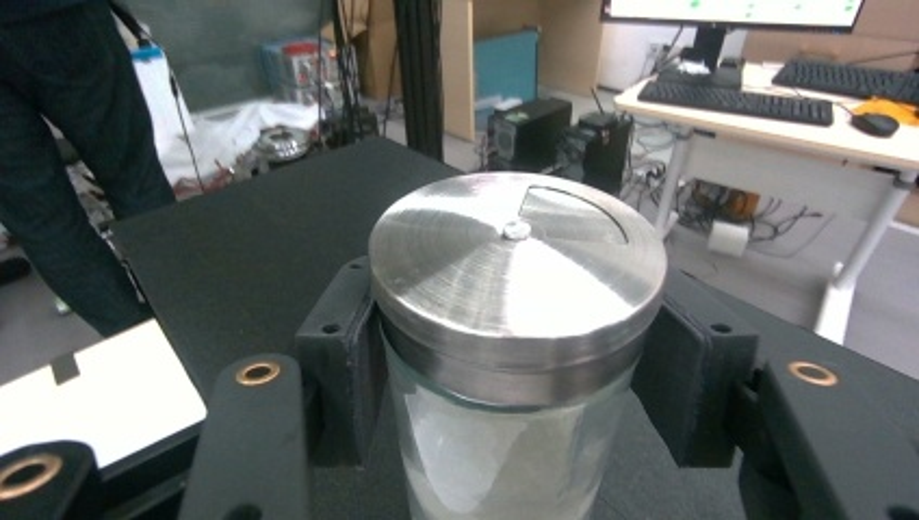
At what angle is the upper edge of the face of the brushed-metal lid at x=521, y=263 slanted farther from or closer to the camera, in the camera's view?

53° farther

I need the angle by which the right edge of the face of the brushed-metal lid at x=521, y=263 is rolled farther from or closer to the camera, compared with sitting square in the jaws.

2° closer

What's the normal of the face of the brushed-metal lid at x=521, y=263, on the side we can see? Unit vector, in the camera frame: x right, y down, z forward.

(-0.03, -0.80, -0.60)

